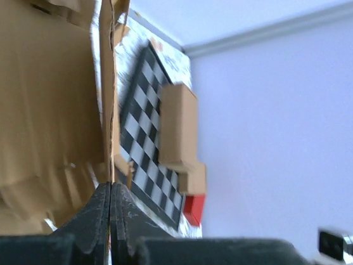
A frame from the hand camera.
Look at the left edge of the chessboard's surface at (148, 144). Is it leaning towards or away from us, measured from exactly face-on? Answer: towards
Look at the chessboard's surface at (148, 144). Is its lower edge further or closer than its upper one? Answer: closer
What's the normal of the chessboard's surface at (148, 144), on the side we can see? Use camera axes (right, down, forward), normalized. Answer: x=0.92, y=-0.09, z=-0.38
